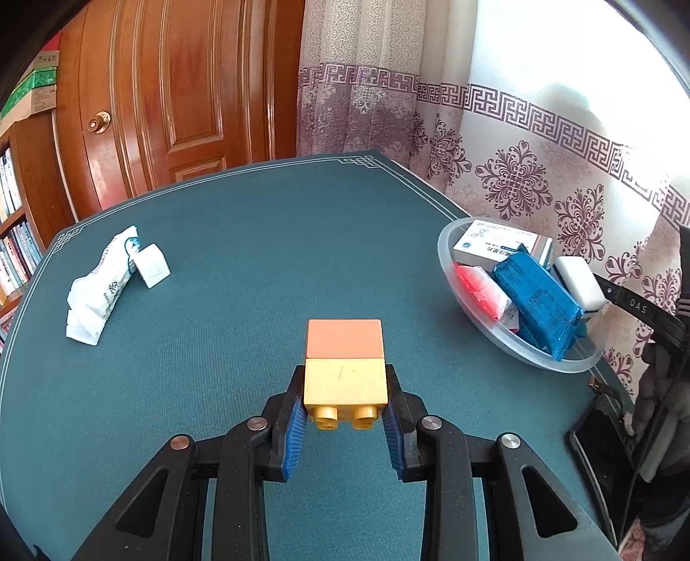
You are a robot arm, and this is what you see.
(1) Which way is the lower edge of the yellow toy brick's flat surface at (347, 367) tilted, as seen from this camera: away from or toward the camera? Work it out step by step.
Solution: Normal (right, down, forward): (0.04, -0.69, -0.73)
Result: Toward the camera
